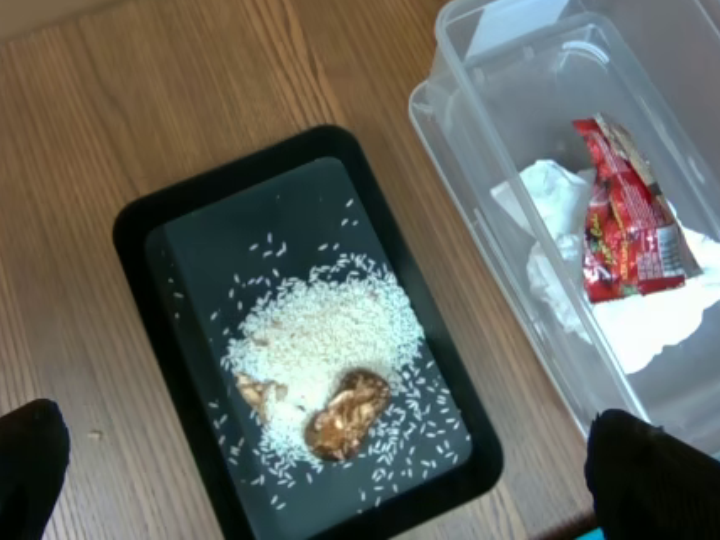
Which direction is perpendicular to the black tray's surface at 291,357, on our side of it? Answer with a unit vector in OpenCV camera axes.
[0.07, -0.14, -0.99]
